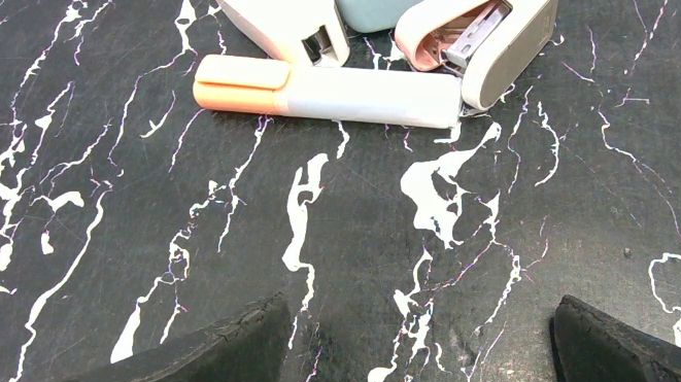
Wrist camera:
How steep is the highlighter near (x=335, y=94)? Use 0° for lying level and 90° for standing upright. 3 deg
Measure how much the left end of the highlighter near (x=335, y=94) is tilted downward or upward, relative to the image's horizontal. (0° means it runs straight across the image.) up by 5 deg
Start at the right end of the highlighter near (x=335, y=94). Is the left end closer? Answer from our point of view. no
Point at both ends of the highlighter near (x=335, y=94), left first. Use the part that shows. (x=192, y=80) and (x=462, y=106)
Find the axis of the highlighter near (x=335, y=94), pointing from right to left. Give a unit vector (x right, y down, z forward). x=-0.95, y=-0.10, z=0.30
